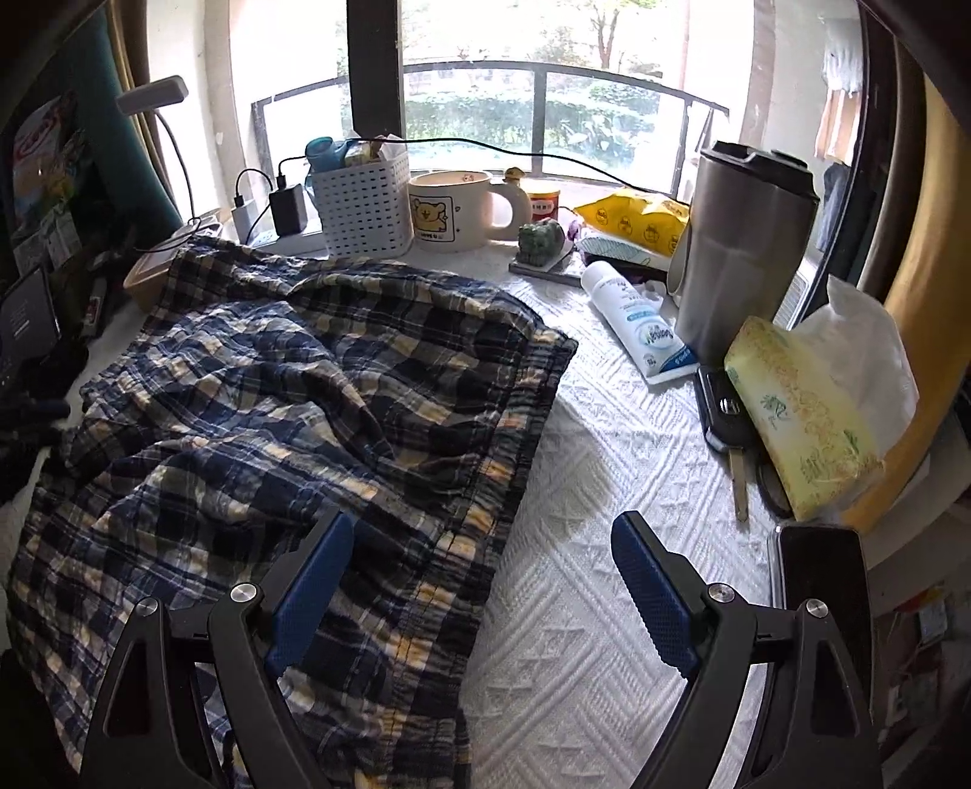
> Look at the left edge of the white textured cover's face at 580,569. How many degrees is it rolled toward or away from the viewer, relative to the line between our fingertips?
2 degrees away
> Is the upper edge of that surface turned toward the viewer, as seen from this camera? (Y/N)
N
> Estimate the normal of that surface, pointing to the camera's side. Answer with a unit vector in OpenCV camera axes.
x=-0.03, y=-0.71, z=-0.70
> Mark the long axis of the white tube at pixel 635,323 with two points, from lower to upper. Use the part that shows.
680,382 and 587,267
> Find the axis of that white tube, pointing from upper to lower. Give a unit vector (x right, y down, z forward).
x=0.37, y=0.77, z=-0.51
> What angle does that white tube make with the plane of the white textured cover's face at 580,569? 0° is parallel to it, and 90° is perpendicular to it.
12 degrees
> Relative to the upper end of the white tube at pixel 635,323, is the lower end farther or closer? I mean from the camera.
Closer
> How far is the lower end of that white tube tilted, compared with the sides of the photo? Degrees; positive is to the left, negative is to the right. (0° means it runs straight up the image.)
-39
